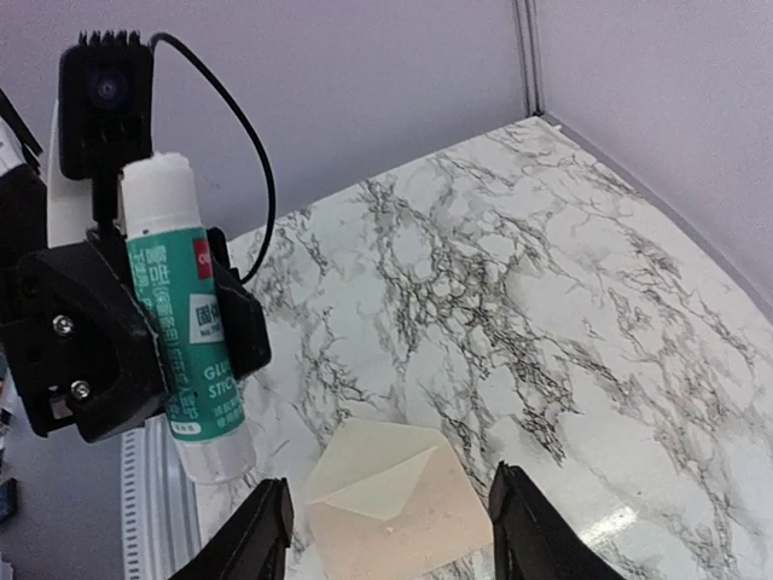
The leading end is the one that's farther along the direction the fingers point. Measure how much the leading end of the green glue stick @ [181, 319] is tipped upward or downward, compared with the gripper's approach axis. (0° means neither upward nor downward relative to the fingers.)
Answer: Up by 73 degrees.
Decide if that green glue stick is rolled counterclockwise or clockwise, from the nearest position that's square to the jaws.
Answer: CCW.
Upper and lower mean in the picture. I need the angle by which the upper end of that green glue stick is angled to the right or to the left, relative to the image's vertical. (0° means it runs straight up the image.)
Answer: Left by 14 degrees.
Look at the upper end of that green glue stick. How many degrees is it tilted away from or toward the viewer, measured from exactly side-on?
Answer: Toward by 8 degrees.
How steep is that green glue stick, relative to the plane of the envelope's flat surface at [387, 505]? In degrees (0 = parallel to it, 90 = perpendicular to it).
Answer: 50 degrees.
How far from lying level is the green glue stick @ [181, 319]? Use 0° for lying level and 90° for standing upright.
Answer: 50 degrees.
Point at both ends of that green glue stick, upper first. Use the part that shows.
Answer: [151, 155] and [230, 479]
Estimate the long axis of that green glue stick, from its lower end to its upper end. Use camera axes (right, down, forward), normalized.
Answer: [-0.17, -0.97, -0.16]
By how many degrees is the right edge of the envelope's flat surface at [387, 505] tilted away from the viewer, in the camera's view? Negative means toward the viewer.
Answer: -15
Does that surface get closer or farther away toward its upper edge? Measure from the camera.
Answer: Farther away.
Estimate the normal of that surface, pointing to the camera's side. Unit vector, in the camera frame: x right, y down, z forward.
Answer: [-0.25, -0.63, -0.74]
